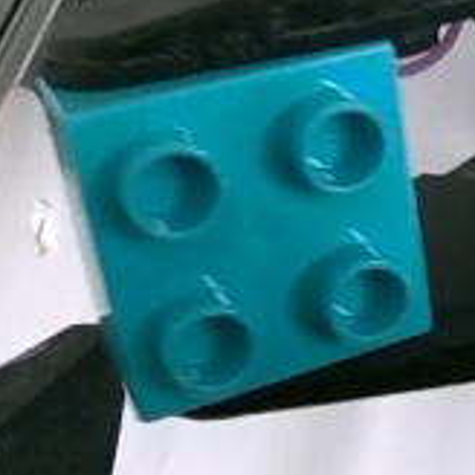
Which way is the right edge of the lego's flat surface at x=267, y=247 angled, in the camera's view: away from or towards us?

Away.

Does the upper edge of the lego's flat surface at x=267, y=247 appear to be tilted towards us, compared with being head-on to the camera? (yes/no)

Yes.

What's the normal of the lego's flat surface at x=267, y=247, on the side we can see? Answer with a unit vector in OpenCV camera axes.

(0.19, 0.34, -0.92)

